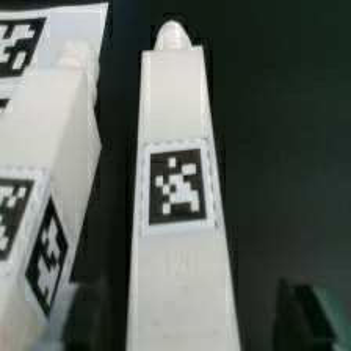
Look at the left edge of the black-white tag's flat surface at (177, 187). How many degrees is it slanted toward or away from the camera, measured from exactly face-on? 5° away from the camera
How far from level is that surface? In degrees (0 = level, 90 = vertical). 2°
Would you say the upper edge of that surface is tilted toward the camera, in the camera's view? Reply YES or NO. NO
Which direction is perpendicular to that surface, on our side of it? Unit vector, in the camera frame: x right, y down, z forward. x=-0.07, y=-0.71, z=-0.70
